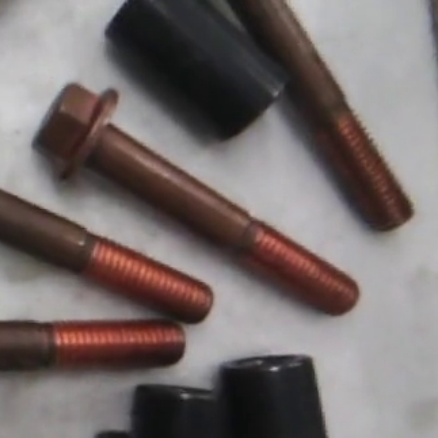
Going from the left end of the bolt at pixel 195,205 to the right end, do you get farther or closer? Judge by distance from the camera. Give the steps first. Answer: Ends: right 352,308; left 49,109
Axis, left to right (right, down, forward): (0.75, 0.52, 0.41)
Result: Farther.
